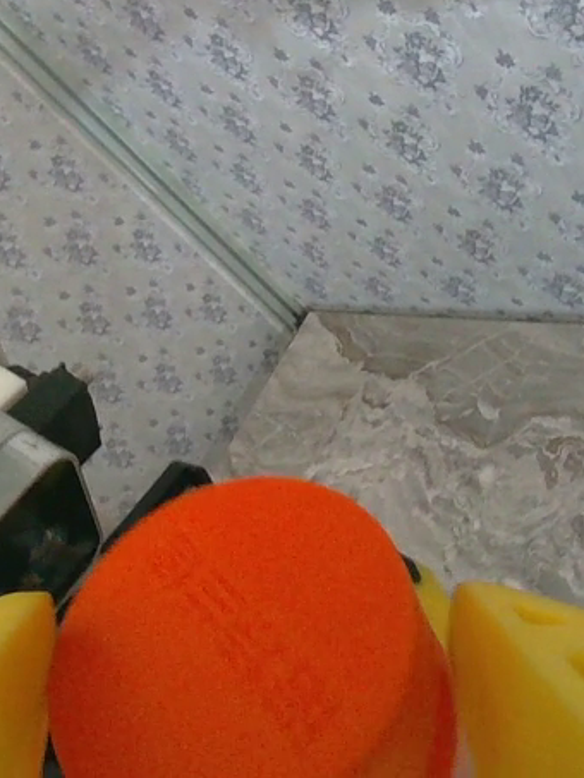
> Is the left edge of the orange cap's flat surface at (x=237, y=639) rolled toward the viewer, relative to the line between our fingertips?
no
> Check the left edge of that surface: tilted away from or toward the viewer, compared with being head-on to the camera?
away from the viewer
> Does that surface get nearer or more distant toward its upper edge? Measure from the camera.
more distant
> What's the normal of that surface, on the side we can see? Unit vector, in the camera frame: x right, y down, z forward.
(-0.16, -0.57, -0.81)
